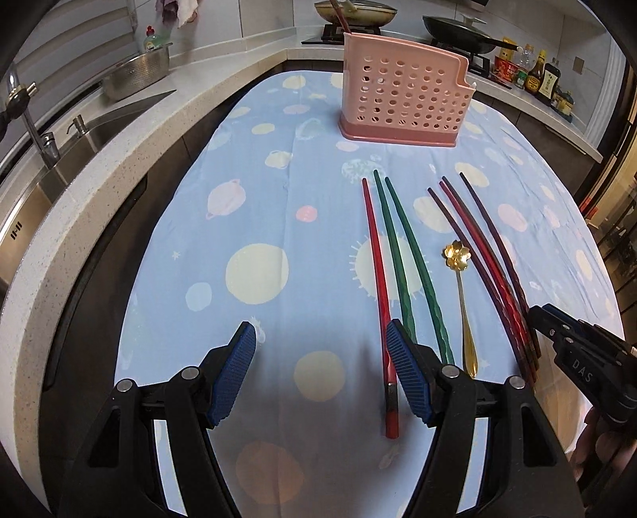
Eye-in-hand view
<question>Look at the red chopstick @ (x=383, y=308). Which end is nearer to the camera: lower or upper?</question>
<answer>The lower end.</answer>
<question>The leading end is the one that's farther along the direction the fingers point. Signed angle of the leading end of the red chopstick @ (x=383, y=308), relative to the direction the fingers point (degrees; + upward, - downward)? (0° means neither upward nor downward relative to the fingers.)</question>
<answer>42</answer>
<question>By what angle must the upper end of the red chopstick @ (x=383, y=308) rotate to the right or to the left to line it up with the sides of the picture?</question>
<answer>Turn it 6° to the right.</answer>
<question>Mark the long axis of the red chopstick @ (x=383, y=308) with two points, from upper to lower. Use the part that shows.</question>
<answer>(x=364, y=178) and (x=390, y=439)</answer>
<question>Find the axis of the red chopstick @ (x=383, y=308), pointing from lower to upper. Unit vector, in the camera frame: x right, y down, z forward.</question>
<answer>x=0.01, y=-0.84, z=0.54</answer>
